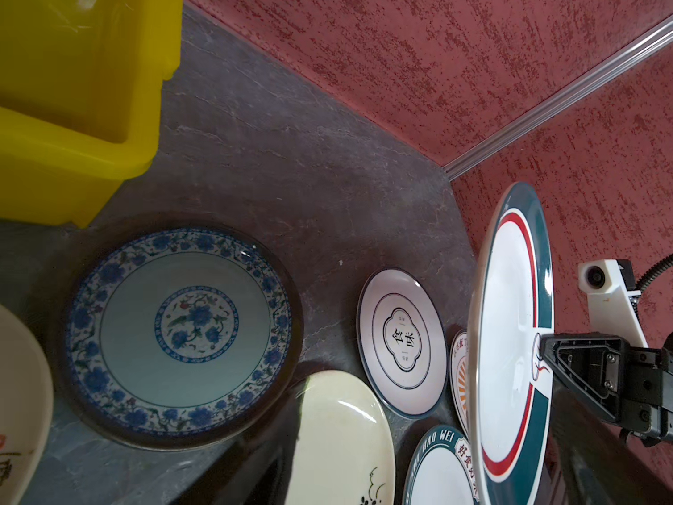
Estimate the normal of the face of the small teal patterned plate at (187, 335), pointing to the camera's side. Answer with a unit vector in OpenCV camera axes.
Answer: x=0.63, y=-0.38, z=-0.68
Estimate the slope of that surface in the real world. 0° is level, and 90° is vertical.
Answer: 0 degrees
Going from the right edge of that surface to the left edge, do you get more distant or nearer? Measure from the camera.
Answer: Nearer
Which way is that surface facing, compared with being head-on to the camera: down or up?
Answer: Up
